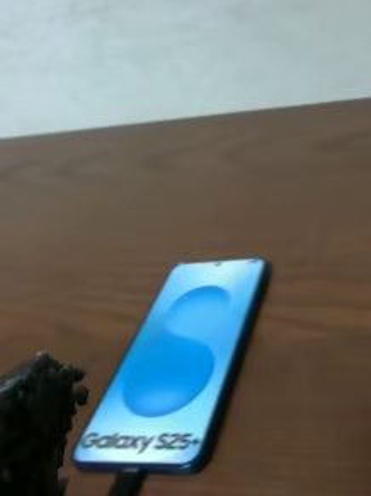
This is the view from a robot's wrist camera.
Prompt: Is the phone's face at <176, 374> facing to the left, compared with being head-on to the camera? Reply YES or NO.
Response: YES

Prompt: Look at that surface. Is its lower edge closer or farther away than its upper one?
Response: Closer

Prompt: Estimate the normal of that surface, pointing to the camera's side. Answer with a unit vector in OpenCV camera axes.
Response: [-0.31, -0.78, -0.54]

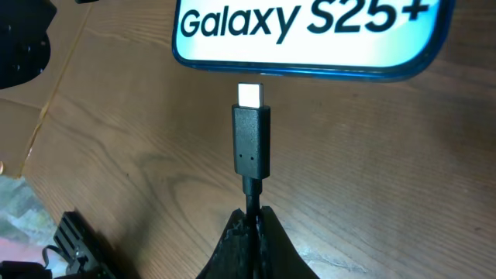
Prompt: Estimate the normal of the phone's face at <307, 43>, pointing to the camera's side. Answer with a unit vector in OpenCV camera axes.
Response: [-0.53, 0.04, -0.85]

